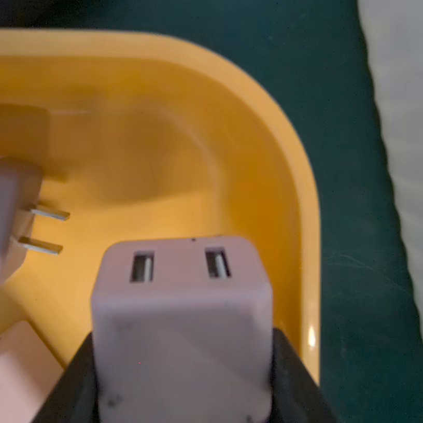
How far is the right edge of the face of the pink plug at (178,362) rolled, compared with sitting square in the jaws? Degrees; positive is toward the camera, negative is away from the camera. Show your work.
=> Normal (right, down, forward): x=0.11, y=0.34, z=-0.93
Line between the fingertips: x=1.00, y=-0.01, z=0.07
Result: -2
